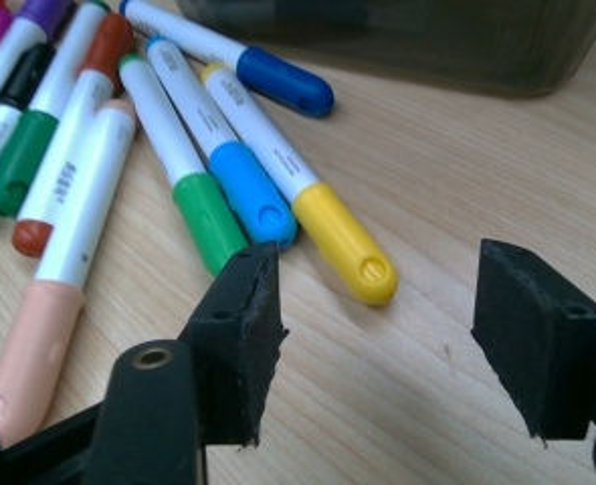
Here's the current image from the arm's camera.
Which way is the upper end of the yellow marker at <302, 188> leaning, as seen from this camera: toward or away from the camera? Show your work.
Ends: upper <207, 66>; lower <389, 300>
Axis, lower to upper (right, down, forward): x=-0.50, y=-0.71, z=0.50
Result: away
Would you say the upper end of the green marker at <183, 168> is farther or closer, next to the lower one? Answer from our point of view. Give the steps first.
Ends: upper <127, 55>; lower <232, 266>
Axis, lower to upper (right, down, forward): x=-0.45, y=-0.73, z=0.51
Result: farther
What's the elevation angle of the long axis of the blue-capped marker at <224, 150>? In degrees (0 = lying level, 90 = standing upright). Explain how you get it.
Ends: upper <152, 38>; lower <285, 247>
Axis, lower to upper (right, down, forward): x=-0.47, y=-0.72, z=0.51
Up: x=-0.13, y=-0.51, z=-0.85
Result: 0°
